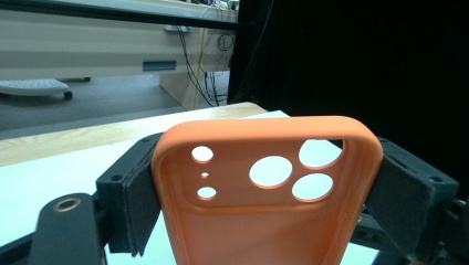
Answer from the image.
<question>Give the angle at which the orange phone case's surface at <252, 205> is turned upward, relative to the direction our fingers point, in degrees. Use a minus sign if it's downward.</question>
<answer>-10</answer>
